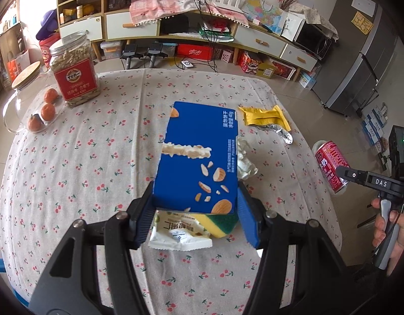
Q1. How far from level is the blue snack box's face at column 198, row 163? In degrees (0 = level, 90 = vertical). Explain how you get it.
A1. Normal (right, down, forward): [0.12, -0.33, -0.94]
Up: [0.22, -0.47, -0.85]
Result: 11°

